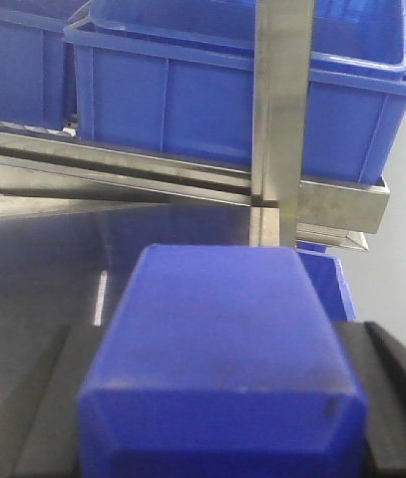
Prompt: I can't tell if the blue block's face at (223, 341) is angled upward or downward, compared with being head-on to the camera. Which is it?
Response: up

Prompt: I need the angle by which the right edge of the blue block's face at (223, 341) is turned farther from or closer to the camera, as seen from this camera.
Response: 2 degrees closer

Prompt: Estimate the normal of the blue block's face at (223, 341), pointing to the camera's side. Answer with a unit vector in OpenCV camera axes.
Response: [-0.04, -0.92, -0.38]

